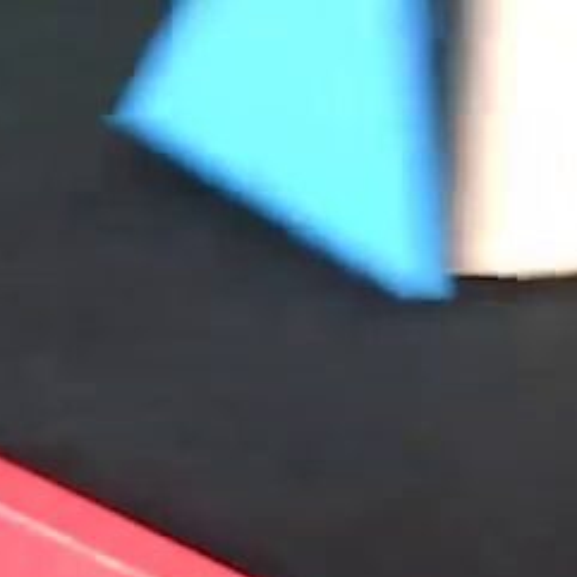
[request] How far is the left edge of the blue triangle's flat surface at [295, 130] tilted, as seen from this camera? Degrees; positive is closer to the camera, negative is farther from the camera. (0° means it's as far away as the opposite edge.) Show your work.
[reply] Normal (right, down, forward): x=0.11, y=0.20, z=-0.97
Result: 7
